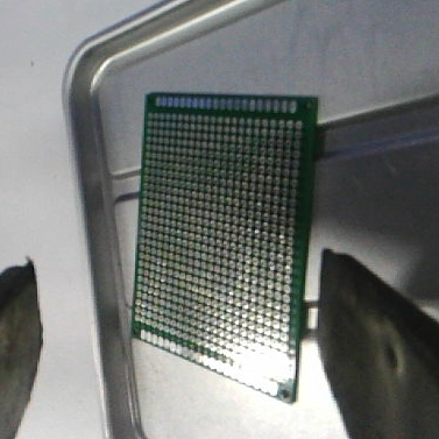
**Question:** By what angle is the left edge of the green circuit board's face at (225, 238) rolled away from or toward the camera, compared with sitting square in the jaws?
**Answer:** Away by 41°.

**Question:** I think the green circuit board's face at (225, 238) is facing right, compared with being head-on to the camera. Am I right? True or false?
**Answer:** False.

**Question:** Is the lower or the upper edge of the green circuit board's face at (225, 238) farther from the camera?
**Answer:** Lower.

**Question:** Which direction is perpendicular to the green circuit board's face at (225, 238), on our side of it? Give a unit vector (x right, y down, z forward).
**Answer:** x=-0.59, y=0.10, z=-0.80

